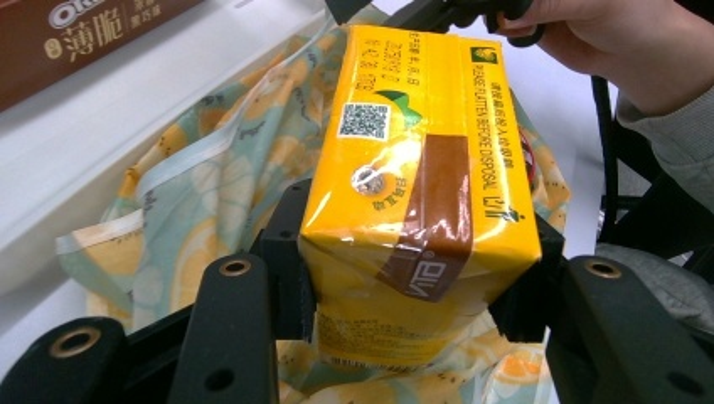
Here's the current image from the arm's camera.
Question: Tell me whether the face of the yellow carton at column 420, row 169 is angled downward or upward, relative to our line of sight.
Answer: Up

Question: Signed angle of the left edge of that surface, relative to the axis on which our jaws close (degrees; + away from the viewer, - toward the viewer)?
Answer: -3

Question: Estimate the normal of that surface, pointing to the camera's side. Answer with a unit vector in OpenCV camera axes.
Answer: [0.06, -0.51, -0.86]

